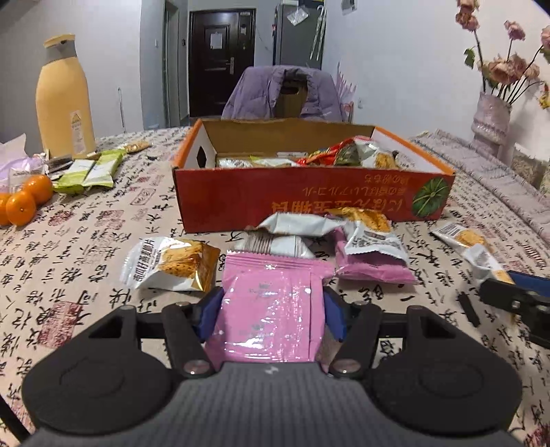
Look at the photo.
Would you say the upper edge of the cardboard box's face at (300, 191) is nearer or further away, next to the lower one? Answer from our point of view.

Nearer

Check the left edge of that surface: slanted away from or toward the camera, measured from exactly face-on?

Toward

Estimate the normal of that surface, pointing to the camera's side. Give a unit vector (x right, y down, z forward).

x=0.16, y=0.61, z=-0.77

